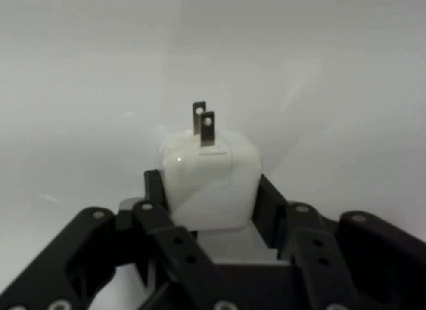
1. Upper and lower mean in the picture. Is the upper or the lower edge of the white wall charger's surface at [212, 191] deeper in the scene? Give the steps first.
Normal (right, down, forward): (0.21, 0.47, -0.86)
Result: lower
